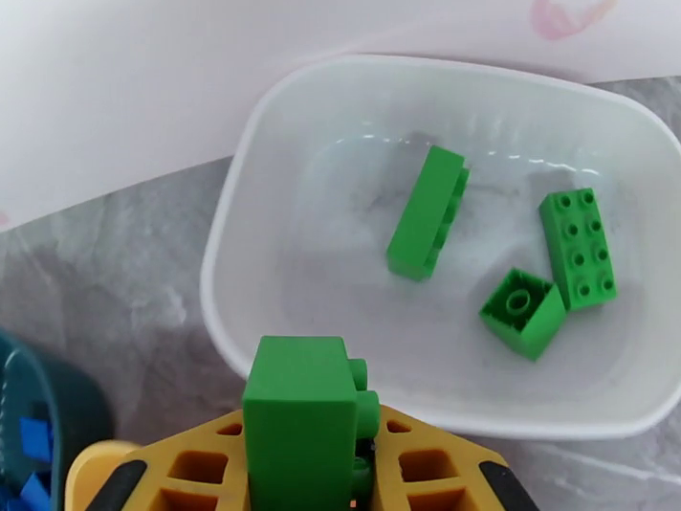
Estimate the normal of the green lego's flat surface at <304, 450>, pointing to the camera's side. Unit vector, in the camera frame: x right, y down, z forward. (0.07, 0.12, -0.99)
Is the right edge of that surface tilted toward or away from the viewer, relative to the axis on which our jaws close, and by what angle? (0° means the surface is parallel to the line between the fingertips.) 0°
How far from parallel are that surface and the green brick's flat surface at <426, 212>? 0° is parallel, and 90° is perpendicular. 26°
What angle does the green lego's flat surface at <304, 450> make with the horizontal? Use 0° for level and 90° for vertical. 26°
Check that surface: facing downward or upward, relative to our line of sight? downward
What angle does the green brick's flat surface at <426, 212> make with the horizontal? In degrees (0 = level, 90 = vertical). 2°
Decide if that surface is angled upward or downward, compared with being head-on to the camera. upward
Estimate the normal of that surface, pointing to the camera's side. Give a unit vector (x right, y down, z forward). (-0.13, -0.28, -0.95)
